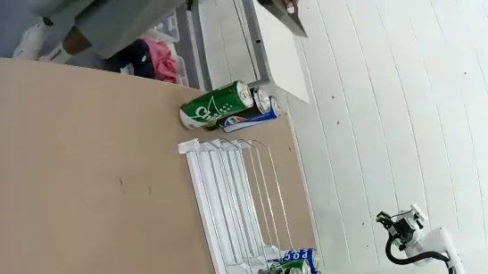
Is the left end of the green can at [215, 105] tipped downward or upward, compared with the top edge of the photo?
Downward.
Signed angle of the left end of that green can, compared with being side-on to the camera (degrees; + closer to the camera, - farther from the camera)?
-31
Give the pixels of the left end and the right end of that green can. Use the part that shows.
[181, 121] and [250, 90]
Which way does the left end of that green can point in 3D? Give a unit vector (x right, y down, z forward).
[-0.83, 0.30, 0.47]
